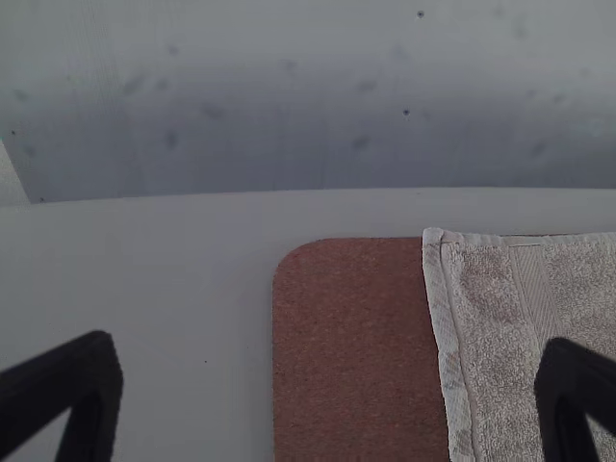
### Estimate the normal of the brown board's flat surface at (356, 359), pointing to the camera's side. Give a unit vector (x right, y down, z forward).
[0.01, -0.63, -0.78]

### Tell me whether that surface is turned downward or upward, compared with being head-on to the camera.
Up.

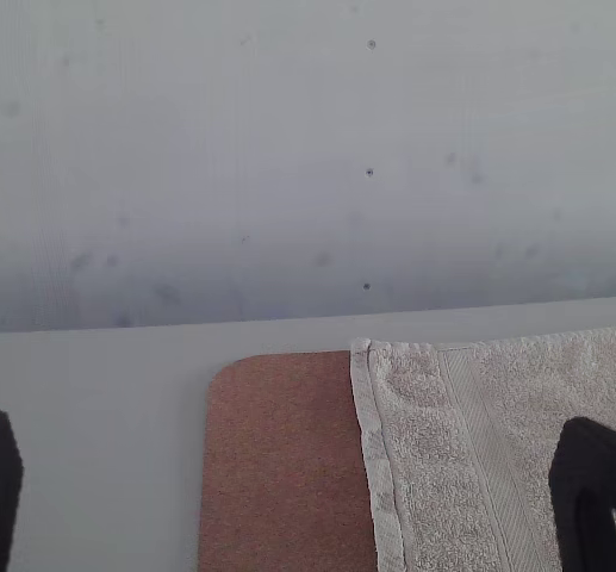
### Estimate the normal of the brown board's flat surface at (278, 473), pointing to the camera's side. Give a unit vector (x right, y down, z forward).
[-0.02, -0.85, -0.53]

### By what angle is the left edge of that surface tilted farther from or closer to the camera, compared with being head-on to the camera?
Farther by 3°.

